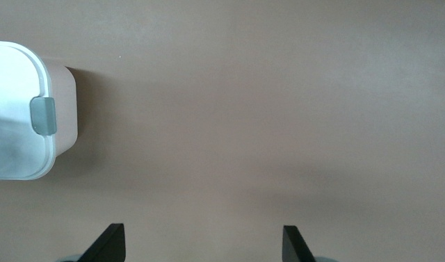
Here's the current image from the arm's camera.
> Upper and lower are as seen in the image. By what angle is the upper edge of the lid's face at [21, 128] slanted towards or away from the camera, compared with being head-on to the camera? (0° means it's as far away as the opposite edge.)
Towards the camera by 14°.
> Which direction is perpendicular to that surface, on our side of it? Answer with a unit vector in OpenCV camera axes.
[0.06, 0.21, -0.97]
